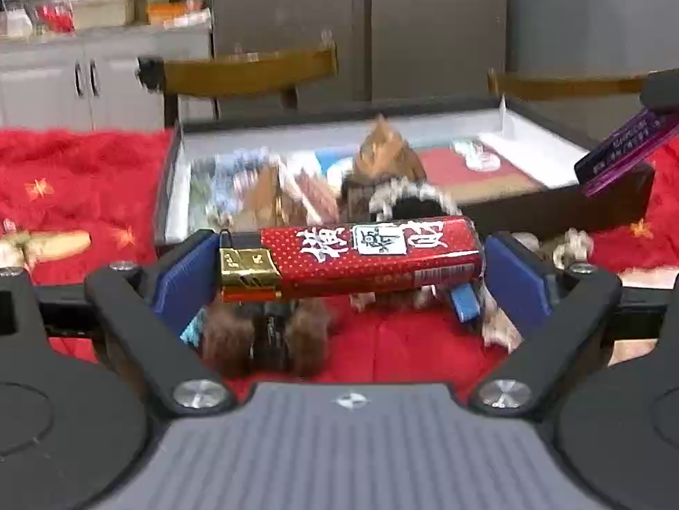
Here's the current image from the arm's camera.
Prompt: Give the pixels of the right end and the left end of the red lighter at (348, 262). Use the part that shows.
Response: (480, 249) and (216, 270)

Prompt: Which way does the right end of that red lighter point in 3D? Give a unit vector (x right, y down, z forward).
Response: (0.98, -0.08, 0.16)

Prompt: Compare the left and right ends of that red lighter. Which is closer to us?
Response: left

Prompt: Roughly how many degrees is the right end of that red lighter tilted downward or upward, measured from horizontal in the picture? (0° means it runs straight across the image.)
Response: 5 deg up

